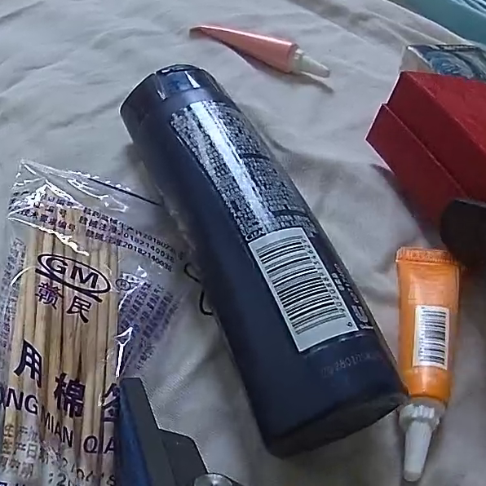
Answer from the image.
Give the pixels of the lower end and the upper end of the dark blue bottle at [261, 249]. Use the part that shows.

[343, 437] and [159, 70]

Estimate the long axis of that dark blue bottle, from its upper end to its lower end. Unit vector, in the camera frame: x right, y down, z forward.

(0.36, 0.72, -0.59)

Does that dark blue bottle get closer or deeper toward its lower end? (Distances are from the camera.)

closer

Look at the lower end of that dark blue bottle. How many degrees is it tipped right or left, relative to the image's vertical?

right by 27 degrees

